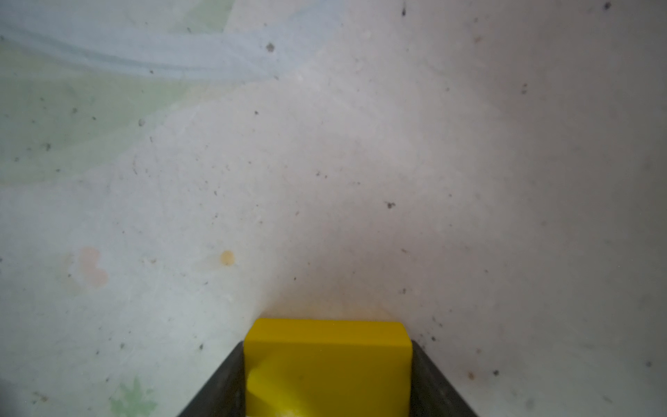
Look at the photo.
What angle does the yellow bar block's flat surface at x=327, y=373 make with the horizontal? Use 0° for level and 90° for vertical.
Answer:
10°.
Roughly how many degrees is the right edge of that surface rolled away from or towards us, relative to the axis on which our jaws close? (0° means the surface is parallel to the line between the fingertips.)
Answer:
1° towards.
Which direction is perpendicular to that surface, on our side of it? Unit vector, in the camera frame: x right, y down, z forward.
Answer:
(0.02, -0.12, -0.99)
